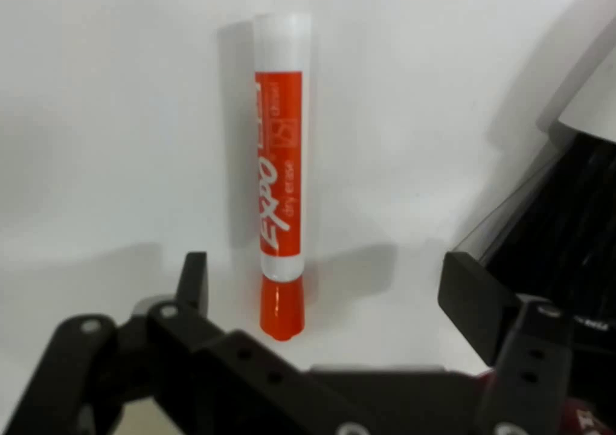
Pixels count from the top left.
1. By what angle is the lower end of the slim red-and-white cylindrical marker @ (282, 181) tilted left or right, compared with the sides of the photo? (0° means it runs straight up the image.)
0°
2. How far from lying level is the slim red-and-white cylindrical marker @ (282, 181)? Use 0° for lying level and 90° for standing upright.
0°
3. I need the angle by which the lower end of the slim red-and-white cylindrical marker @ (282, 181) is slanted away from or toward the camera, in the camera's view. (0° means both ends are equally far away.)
20° away
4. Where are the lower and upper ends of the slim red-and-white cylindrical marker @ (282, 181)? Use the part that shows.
(281, 339) and (283, 13)
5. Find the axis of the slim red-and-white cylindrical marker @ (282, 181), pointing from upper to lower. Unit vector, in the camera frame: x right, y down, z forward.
[-0.03, 0.93, 0.37]
